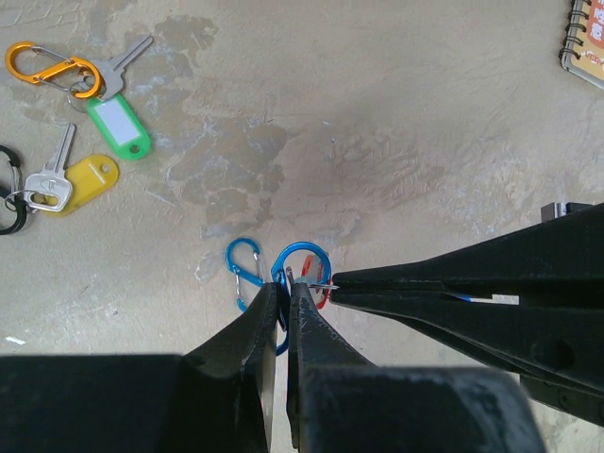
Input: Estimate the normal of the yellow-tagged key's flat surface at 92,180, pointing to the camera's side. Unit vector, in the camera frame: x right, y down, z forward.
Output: [0.29, -0.03, -0.96]
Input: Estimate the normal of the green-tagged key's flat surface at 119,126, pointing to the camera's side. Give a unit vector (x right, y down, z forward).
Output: [0.18, -0.20, -0.96]
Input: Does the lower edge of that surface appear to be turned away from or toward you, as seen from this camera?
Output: toward
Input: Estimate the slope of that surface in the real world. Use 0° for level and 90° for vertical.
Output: 11 degrees
